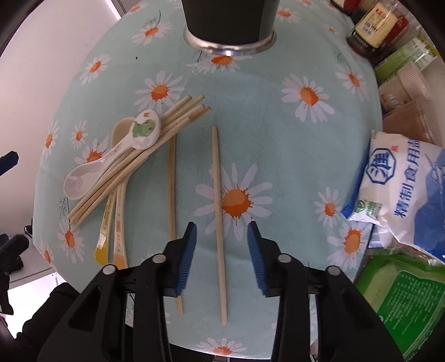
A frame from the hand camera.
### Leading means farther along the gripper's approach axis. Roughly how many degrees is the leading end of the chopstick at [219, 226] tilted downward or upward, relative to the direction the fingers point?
72° up

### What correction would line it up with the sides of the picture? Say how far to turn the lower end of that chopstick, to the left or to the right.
Turn it 3° left

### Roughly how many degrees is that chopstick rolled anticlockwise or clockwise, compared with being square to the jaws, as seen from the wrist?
3° anticlockwise

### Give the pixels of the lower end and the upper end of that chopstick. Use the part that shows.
[224, 325] and [214, 125]

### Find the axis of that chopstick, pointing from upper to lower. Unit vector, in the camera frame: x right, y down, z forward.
(0.05, 1.00, -0.08)

